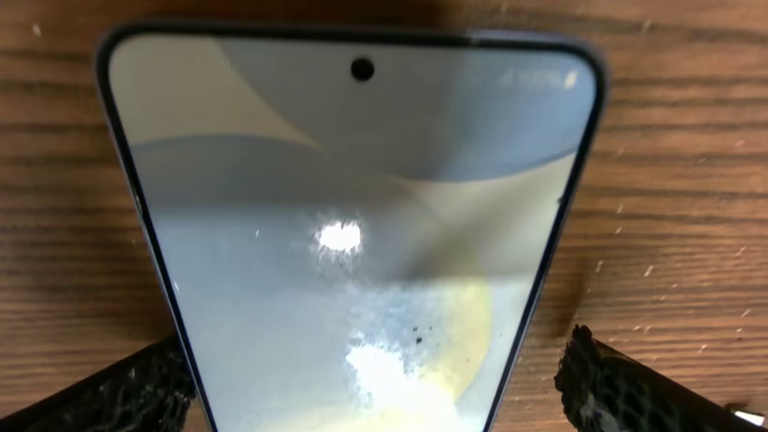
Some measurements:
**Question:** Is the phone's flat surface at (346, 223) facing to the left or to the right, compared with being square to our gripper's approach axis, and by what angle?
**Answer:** 3 degrees to the right

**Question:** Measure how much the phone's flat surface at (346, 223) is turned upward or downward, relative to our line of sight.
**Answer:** 31 degrees downward

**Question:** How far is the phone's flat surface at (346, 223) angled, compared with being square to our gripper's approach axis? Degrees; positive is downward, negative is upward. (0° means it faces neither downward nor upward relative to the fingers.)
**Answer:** 4

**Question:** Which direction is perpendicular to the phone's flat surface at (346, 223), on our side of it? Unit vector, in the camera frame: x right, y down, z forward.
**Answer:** x=0.05, y=0.49, z=-0.87

